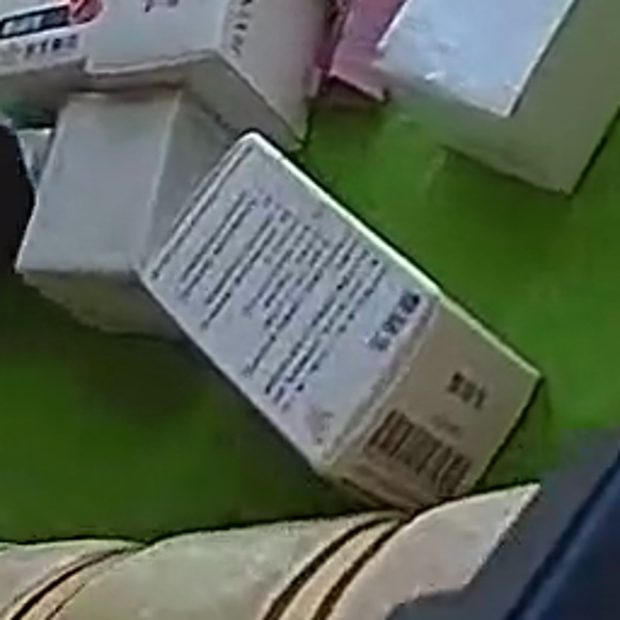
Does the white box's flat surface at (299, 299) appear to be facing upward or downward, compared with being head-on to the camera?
upward
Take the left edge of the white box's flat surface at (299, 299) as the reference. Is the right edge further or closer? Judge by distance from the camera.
closer
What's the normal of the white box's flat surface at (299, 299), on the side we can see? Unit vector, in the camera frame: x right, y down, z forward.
(-0.55, -0.38, -0.74)
